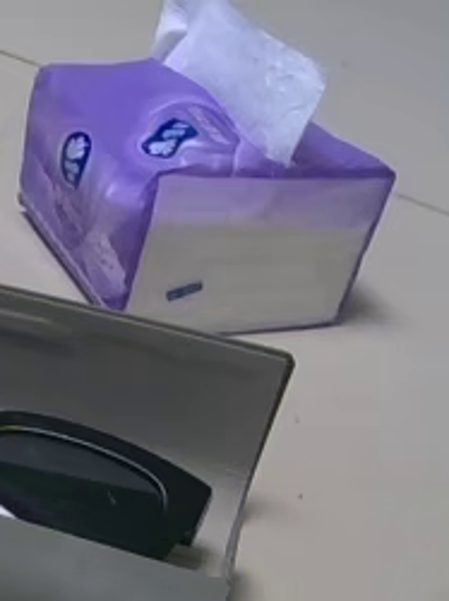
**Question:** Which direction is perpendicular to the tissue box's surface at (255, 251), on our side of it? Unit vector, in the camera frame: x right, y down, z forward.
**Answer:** x=0.44, y=0.47, z=-0.76

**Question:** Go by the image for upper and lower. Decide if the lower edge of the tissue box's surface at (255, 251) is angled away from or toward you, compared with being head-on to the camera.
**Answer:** Away

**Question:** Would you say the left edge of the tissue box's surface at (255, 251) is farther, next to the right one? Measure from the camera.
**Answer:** No

